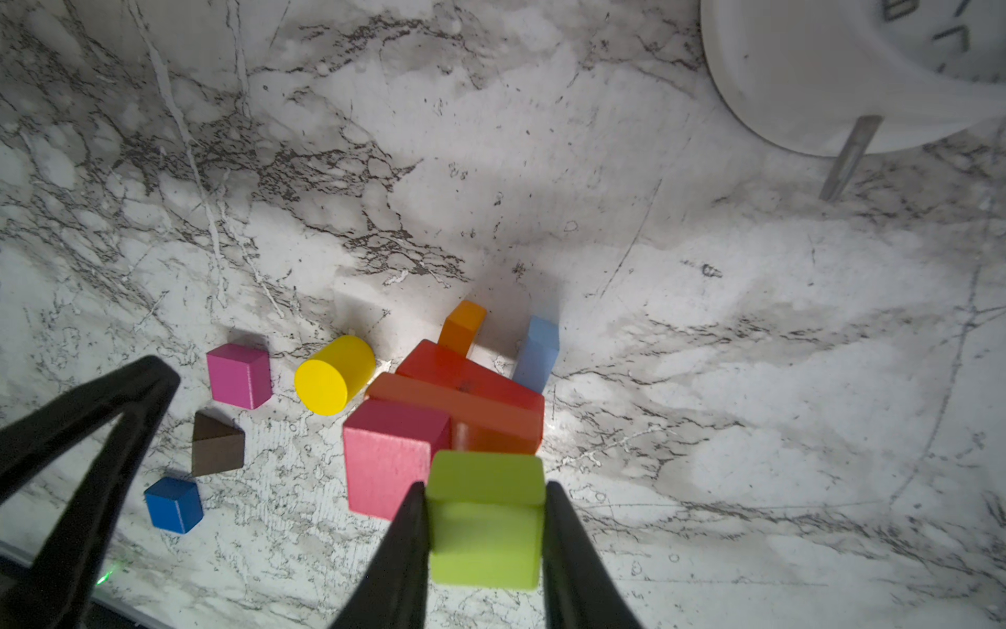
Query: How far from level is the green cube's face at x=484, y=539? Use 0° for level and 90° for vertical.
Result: 7°
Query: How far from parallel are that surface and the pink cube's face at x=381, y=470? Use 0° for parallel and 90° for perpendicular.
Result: 8°
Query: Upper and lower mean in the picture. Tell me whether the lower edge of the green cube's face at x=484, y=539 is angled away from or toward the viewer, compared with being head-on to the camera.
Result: Away
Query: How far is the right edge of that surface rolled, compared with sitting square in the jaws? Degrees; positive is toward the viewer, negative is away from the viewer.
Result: 5
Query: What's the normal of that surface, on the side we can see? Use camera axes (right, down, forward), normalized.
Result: x=-0.03, y=0.33, z=-0.94
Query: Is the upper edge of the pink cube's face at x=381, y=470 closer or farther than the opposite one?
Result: Closer
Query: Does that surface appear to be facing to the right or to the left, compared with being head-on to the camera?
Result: Left
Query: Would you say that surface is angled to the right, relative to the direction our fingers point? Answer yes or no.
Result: No
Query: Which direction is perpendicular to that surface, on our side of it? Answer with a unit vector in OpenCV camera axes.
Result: x=-0.16, y=0.30, z=-0.94
